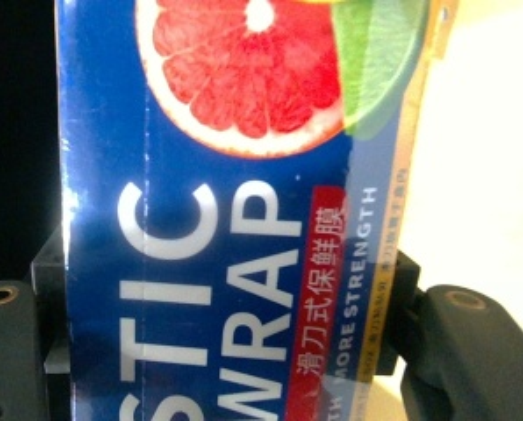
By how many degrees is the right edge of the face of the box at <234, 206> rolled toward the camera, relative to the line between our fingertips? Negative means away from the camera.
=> 6
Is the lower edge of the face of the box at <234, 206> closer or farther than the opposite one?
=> farther
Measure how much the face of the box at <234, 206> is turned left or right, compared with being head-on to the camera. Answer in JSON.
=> {"direction": "right", "degrees": 4}
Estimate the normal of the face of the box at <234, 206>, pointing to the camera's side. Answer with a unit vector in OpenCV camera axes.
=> (0.13, 0.26, -0.96)
